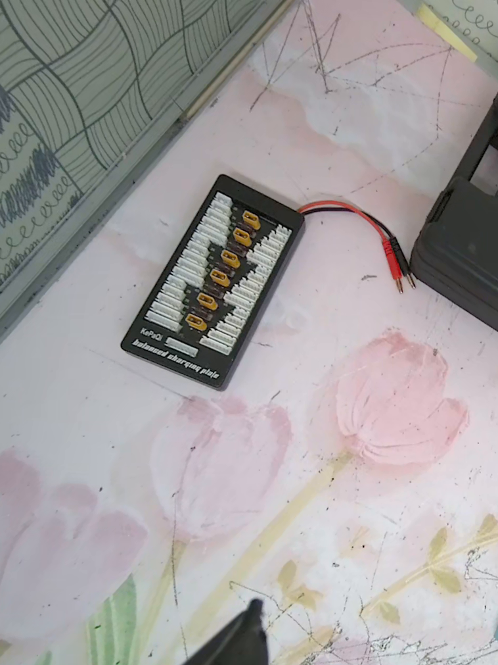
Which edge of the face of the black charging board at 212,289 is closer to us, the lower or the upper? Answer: The lower edge.
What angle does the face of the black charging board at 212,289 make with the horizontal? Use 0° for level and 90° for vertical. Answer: 0 degrees.
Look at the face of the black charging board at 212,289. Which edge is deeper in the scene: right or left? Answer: The left edge.
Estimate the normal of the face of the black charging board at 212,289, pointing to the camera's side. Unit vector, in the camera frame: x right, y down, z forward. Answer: x=-0.13, y=-0.28, z=-0.95
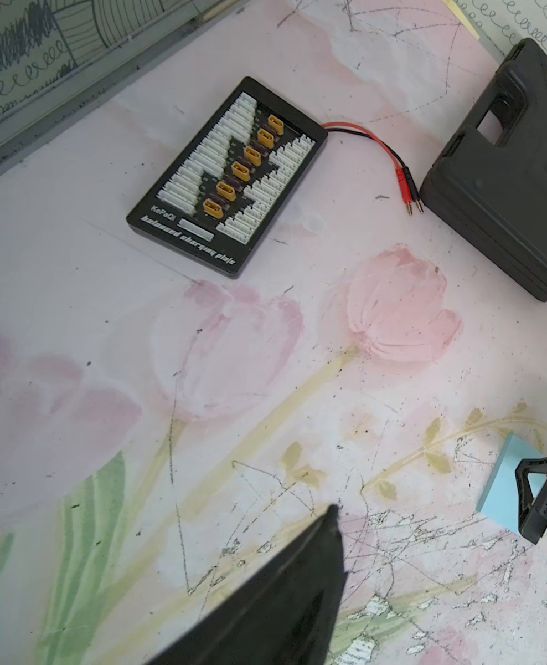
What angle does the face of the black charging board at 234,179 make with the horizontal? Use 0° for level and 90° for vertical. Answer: 0 degrees.
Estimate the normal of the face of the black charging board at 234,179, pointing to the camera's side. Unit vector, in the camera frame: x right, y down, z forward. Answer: x=0.02, y=-0.16, z=-0.99
